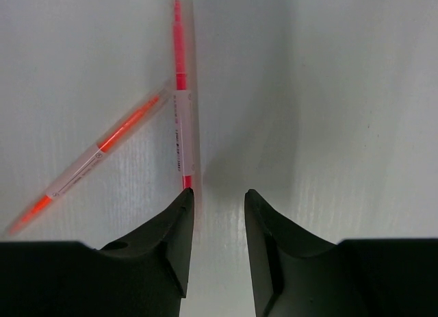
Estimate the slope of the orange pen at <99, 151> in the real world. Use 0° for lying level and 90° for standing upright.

0 degrees

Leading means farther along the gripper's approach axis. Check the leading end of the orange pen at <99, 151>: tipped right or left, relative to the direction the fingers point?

right

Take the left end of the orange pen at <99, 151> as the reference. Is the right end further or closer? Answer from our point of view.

closer

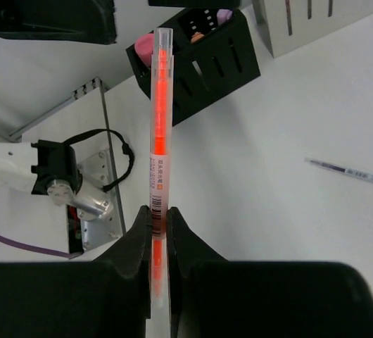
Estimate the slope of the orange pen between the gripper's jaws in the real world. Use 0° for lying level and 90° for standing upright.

37 degrees

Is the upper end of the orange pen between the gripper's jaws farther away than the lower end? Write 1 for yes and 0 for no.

0

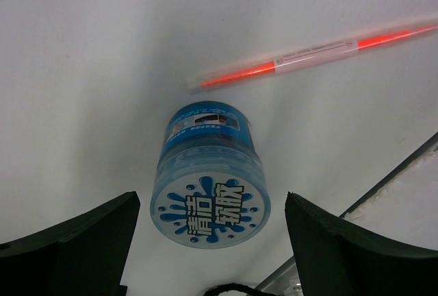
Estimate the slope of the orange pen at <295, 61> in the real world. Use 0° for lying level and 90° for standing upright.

0 degrees

